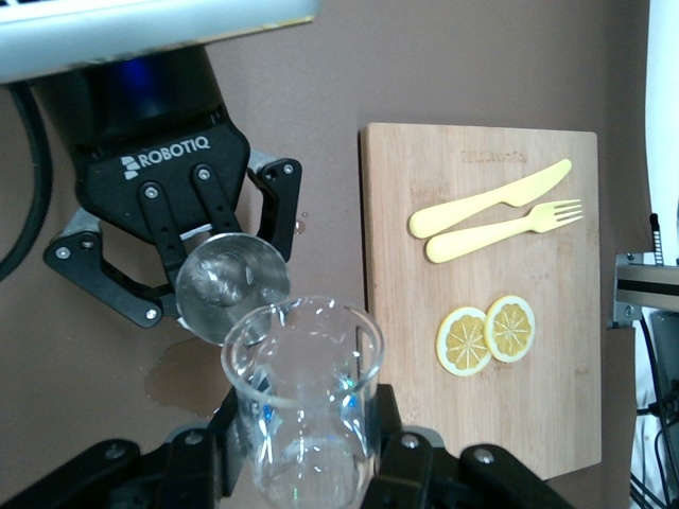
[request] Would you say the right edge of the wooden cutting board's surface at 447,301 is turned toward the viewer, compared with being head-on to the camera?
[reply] No.
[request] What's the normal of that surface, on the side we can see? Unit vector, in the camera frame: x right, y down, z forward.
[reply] (0.31, 0.05, -0.95)
